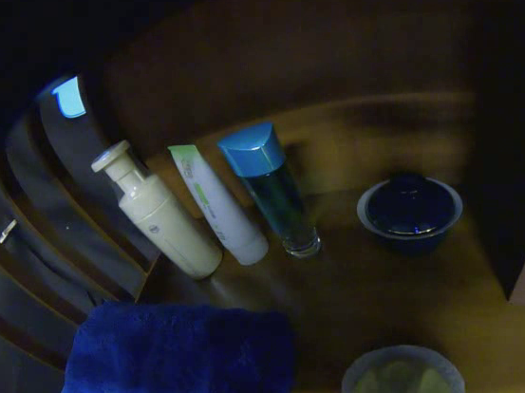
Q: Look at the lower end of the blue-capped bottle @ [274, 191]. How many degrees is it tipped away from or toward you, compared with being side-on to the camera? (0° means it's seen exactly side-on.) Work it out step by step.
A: Ends: lower [309, 255]; upper [242, 129]
Axis, upper to lower (right, down, forward): [0.39, 0.74, 0.55]
Result: 36° away from me.
